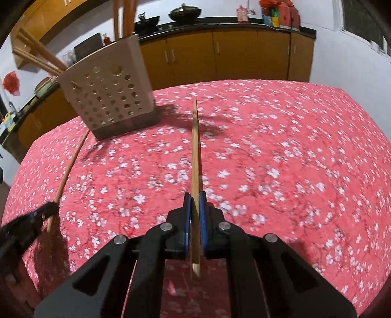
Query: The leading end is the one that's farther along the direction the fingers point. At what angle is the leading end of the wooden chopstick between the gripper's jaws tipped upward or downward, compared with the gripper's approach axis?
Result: upward by 32°
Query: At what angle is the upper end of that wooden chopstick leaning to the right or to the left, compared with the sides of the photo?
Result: 0°
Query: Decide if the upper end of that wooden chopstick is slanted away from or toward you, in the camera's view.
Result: away from me
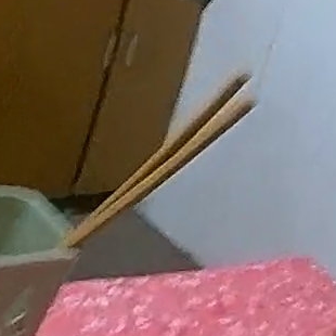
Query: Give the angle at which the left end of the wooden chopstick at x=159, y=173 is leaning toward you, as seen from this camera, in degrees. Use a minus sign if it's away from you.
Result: -15
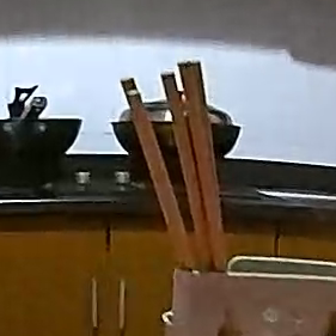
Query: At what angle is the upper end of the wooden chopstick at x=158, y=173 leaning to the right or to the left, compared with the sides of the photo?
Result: to the left by 18°
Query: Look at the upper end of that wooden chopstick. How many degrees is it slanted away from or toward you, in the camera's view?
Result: toward me by 24°
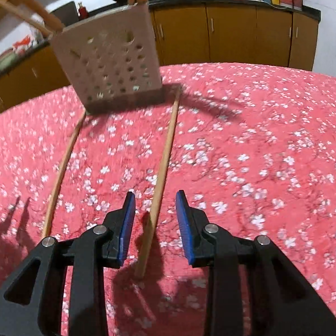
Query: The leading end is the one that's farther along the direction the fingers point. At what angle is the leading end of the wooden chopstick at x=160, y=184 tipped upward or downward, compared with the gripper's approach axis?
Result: upward by 38°
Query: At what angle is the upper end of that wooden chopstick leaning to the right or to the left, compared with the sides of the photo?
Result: to the right by 12°
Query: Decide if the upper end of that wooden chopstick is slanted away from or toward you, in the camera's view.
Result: away from me
